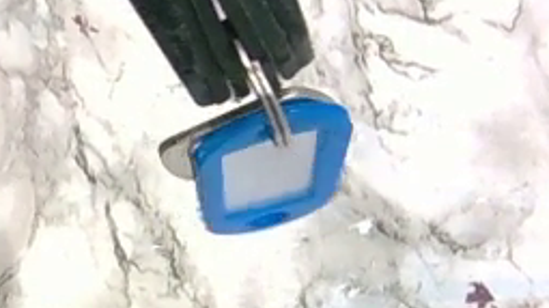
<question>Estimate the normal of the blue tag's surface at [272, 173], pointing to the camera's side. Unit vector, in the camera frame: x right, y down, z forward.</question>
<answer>(0.20, 0.77, -0.61)</answer>
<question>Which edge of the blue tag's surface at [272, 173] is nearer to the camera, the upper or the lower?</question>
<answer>Upper.</answer>
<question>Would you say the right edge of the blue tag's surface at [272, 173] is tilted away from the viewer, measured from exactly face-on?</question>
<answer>Yes.</answer>
